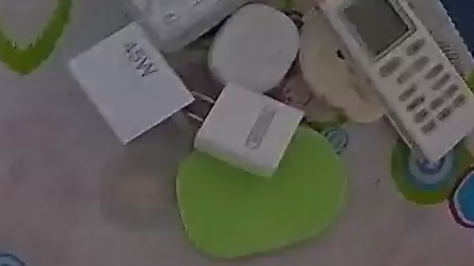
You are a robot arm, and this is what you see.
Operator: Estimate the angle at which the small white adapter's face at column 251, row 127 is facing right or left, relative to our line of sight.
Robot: 7 deg right.
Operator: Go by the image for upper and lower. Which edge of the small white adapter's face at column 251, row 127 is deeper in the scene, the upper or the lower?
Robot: Upper.
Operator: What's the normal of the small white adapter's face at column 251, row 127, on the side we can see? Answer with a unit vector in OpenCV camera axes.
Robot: [0.10, -0.28, -0.96]
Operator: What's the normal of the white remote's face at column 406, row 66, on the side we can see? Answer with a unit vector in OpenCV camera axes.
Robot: [0.14, 0.00, -0.99]
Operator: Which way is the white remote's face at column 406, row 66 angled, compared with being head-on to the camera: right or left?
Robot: Right.
